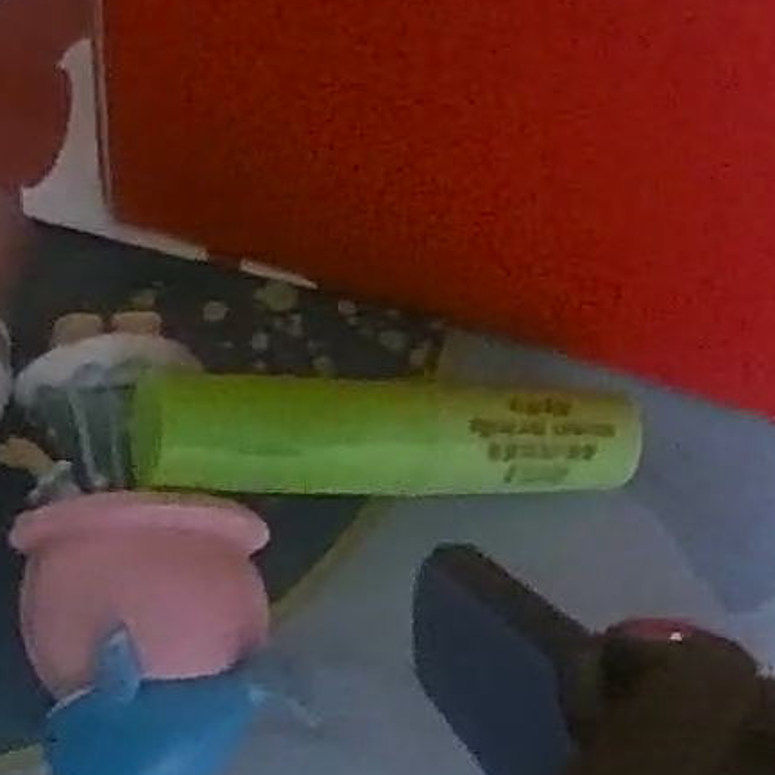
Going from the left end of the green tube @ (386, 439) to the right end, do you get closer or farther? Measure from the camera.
Farther.
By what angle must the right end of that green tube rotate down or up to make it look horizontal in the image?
Turn it 1° up.
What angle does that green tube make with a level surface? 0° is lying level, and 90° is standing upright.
15°.
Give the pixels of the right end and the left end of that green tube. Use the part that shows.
(641, 440) and (130, 433)
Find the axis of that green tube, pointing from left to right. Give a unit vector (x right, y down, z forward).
(0.90, 0.03, 0.44)
